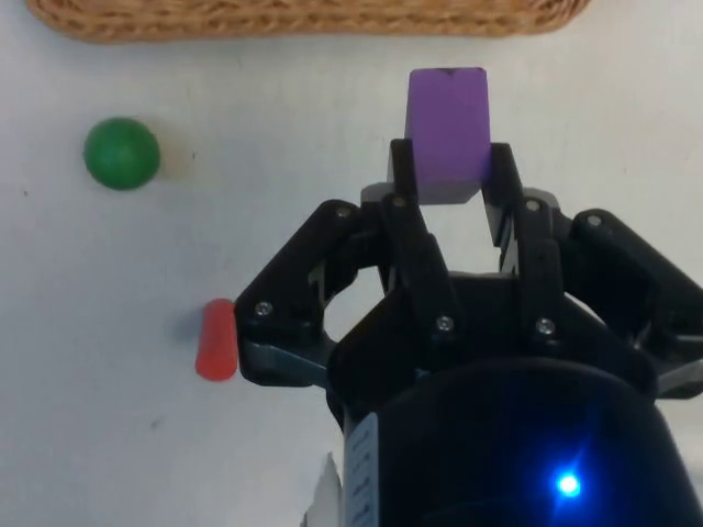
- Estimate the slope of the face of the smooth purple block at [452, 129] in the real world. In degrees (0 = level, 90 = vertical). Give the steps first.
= Normal (right, down, forward): [-0.05, -0.14, -0.99]
Up: [0.09, 0.54, -0.84]
Result: 41°.
